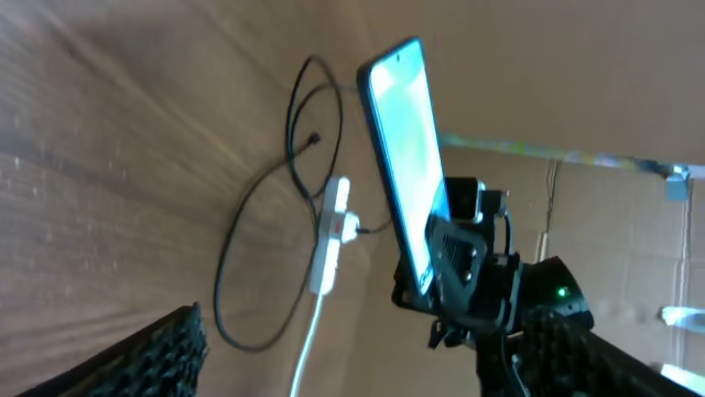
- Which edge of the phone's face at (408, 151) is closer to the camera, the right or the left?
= left
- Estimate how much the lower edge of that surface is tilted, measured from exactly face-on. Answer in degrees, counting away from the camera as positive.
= 1
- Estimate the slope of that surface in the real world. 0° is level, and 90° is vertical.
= 18°
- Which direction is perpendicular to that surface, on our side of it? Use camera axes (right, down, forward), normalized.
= x=0.81, y=0.08, z=-0.59
